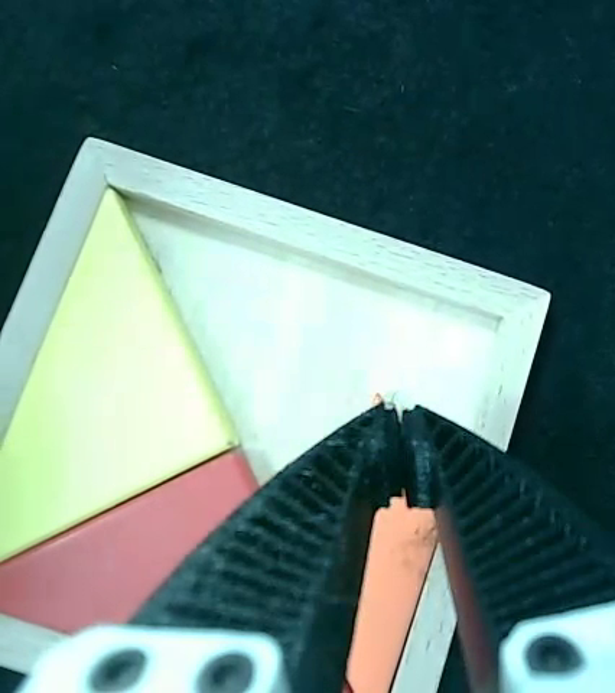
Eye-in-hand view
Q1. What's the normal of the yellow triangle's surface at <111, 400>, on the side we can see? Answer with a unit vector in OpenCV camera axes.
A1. x=-0.12, y=-0.14, z=-0.98

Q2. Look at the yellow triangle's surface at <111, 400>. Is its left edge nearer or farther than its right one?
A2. Farther.

